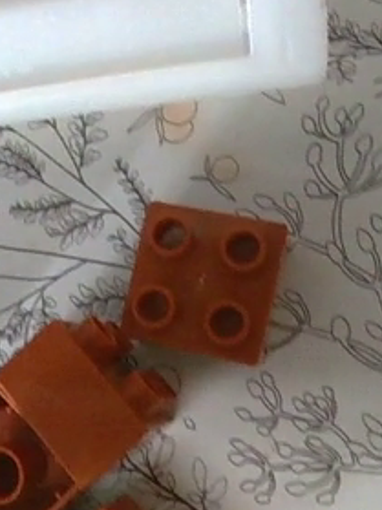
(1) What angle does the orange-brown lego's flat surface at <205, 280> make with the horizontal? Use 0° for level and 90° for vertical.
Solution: 3°
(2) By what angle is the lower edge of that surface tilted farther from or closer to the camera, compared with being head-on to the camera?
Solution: 10° closer
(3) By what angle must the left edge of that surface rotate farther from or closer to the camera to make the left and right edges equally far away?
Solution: Turn it 6° closer to the camera
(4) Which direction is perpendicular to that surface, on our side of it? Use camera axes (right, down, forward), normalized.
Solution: [-0.13, -0.21, -0.97]
